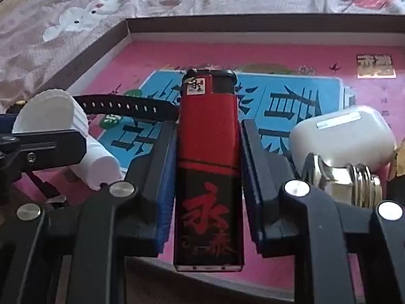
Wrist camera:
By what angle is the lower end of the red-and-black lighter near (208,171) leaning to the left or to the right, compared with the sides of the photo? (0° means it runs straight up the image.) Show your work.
Ends: lower (206,271); upper (209,69)
Result: left by 1 degree
